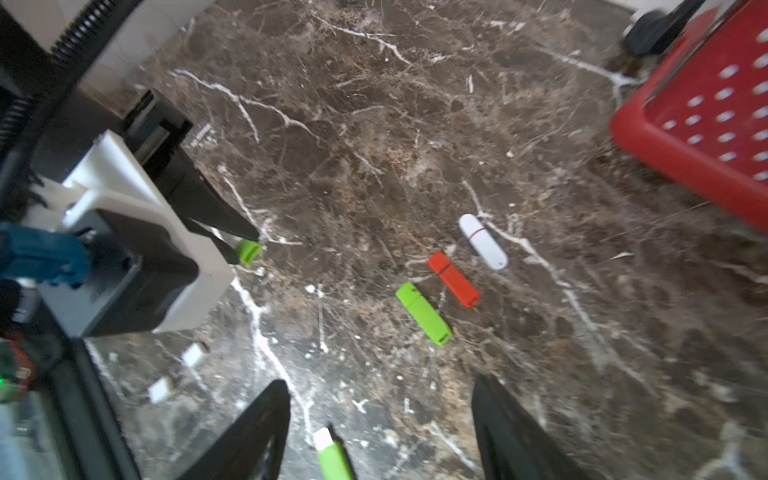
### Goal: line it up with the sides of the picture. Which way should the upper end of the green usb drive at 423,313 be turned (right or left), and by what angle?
Turn it 38° right

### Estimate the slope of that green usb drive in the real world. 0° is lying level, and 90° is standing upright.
0°

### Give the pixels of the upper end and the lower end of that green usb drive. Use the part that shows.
402,285 and 446,342

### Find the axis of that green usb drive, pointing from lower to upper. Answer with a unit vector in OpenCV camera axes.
[-0.61, -0.71, 0.36]

